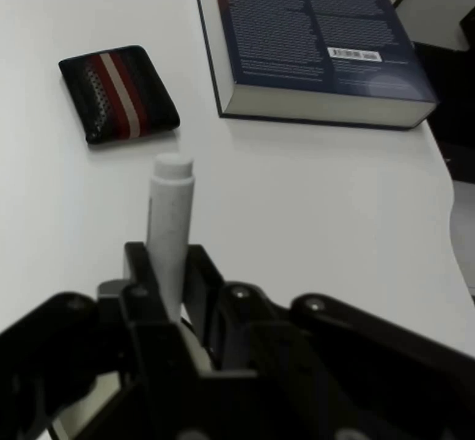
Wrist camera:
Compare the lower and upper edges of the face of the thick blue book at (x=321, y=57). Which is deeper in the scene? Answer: Upper
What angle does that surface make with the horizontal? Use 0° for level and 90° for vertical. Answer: 0 degrees
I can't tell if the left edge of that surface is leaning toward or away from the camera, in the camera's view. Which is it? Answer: Toward
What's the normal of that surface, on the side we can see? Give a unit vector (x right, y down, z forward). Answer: [0.39, -0.49, -0.78]
